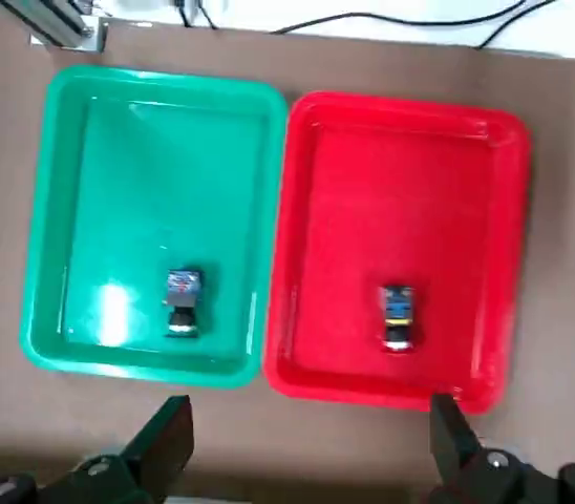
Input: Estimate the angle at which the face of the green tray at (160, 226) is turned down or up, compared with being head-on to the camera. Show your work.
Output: Normal (right, down, forward): [-0.11, -0.01, -0.99]
Result: 4° up
